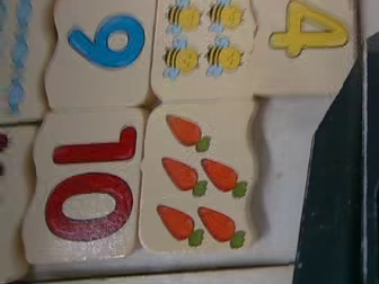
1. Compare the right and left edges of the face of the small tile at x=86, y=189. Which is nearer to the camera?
Right
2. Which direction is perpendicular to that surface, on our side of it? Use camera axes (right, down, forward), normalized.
[-0.37, 0.00, -0.93]
